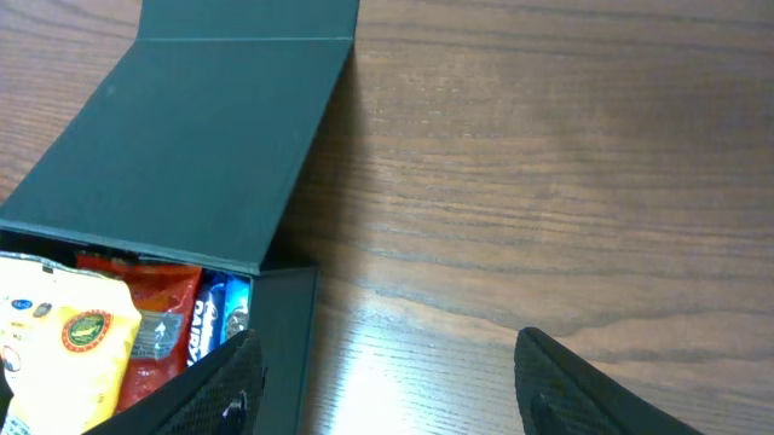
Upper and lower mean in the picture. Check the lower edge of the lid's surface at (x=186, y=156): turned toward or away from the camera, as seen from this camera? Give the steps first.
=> Normal (right, down, forward): [-0.17, -0.49, -0.85]
Result: Toward the camera
